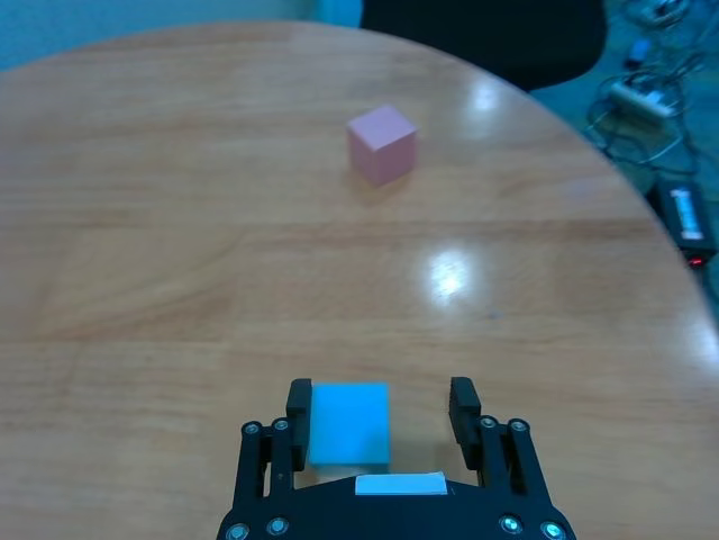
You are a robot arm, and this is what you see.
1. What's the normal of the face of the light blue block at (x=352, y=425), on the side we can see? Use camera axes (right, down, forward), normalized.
x=-0.08, y=-0.56, z=-0.83
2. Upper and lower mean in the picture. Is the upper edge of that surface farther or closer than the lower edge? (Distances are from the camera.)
farther
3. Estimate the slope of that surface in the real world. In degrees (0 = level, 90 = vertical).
2°
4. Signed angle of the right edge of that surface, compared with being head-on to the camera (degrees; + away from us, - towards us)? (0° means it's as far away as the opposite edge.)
-6
